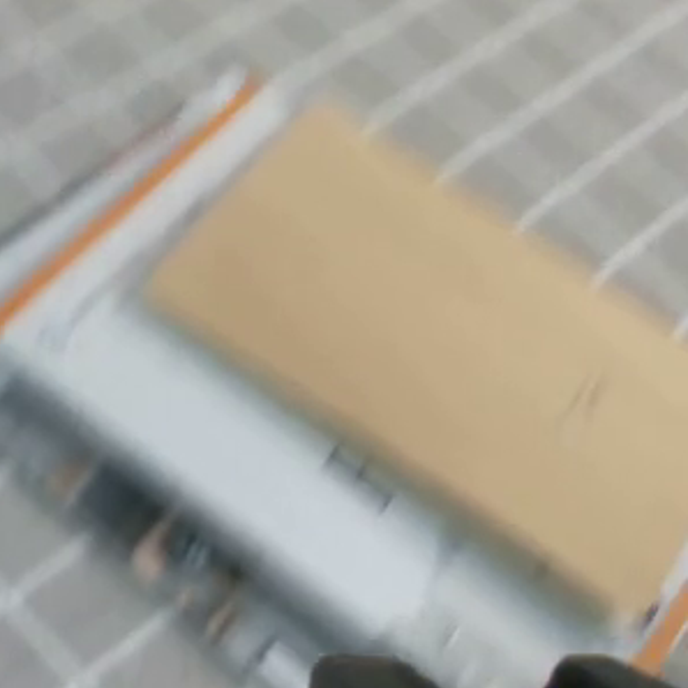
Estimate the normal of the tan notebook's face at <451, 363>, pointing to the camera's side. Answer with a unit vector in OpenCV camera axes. [0.38, -0.54, -0.75]
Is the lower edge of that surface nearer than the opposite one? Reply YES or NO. YES
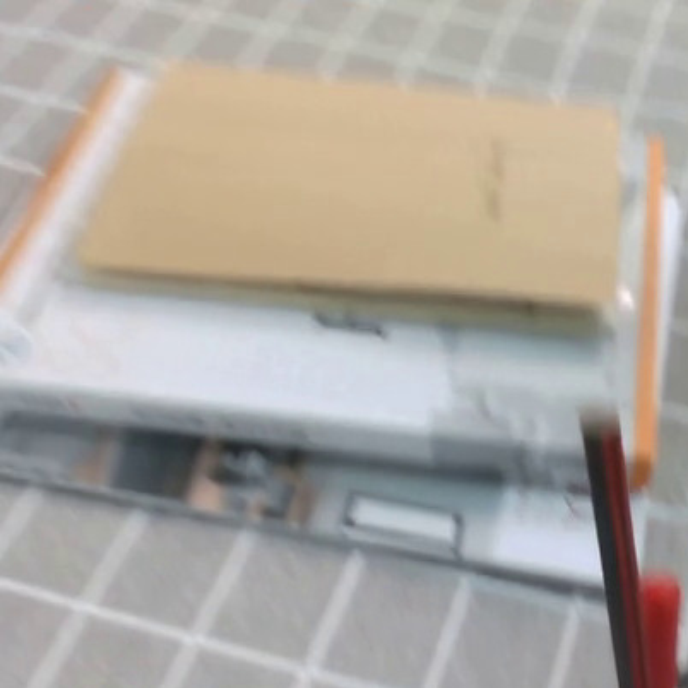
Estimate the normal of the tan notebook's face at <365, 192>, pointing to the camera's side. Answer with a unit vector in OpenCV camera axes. [-0.07, -0.67, -0.74]
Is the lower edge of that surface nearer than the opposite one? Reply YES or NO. YES
